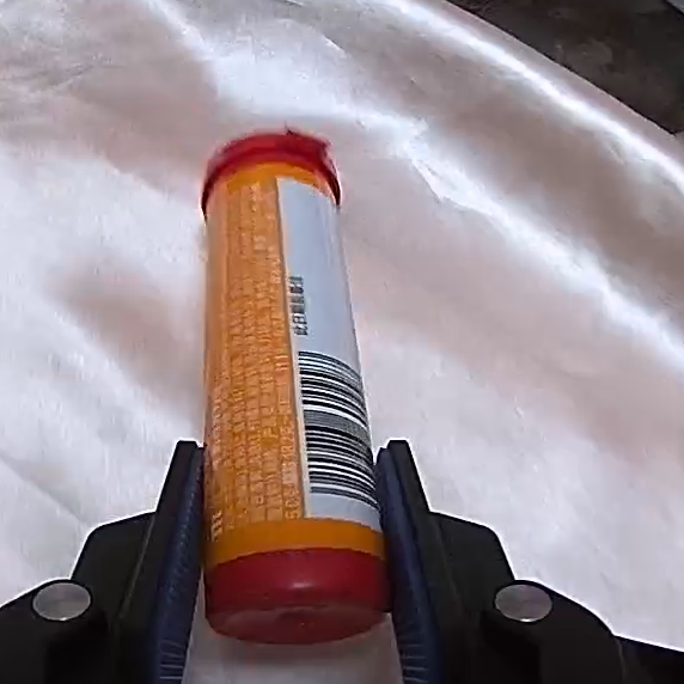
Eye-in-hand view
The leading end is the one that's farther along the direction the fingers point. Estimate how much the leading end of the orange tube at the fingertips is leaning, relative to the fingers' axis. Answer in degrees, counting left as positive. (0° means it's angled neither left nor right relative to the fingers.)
4
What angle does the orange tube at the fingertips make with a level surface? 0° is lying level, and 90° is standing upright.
11 degrees
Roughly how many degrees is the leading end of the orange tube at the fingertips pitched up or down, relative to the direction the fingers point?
Up by 33 degrees
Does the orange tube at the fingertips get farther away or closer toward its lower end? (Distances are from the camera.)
Closer
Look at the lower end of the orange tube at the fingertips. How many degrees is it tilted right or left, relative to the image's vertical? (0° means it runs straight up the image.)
Right by 3 degrees
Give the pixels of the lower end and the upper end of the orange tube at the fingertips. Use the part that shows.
(296, 643) and (266, 132)
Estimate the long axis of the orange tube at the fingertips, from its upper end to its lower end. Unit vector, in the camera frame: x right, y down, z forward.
(0.10, 0.80, -0.59)
